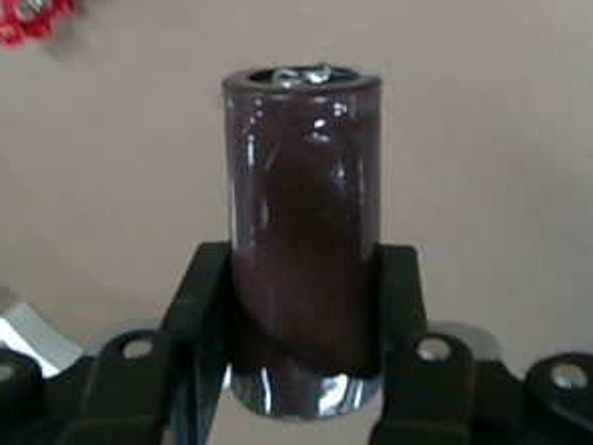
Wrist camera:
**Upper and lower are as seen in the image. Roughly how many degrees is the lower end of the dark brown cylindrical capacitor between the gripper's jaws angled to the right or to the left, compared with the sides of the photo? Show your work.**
Ends: lower (300, 419); upper (313, 65)
Result: 2 degrees to the left

